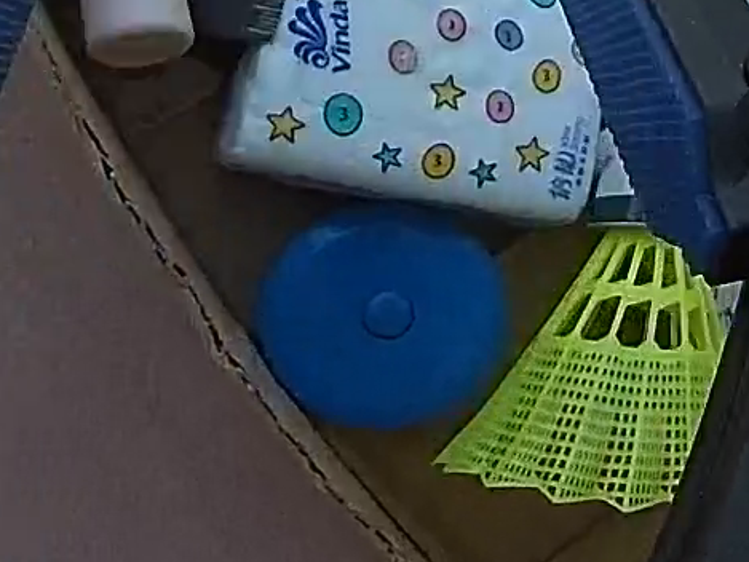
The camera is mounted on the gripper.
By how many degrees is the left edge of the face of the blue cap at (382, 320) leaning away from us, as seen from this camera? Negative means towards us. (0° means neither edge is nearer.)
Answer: -12
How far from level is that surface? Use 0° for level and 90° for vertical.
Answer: 5°
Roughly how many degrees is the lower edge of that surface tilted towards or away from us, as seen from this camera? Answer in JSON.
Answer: {"direction": "away", "degrees": 4}
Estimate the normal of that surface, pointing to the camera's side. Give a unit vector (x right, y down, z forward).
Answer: [0.20, 0.03, -0.98]
